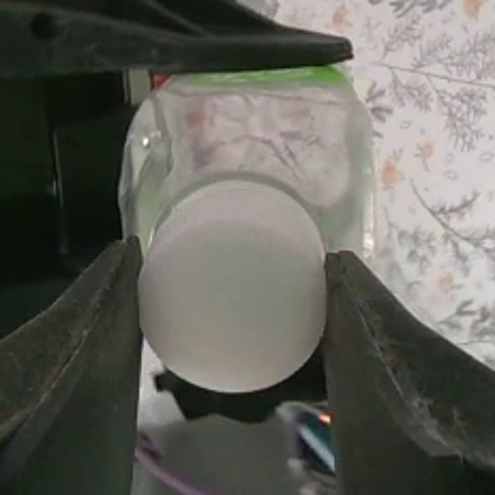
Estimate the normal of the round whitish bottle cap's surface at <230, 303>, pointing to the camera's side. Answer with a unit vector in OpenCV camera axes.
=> (0.02, 0.28, -0.96)
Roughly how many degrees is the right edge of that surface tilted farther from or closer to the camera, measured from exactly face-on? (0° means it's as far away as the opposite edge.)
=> 0 deg
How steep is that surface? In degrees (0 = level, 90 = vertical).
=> 63 deg
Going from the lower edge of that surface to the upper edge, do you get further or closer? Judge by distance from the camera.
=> Closer
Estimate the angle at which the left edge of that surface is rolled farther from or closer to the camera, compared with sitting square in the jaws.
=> 1 deg closer to the camera
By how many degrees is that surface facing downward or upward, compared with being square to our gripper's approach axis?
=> 40 deg upward
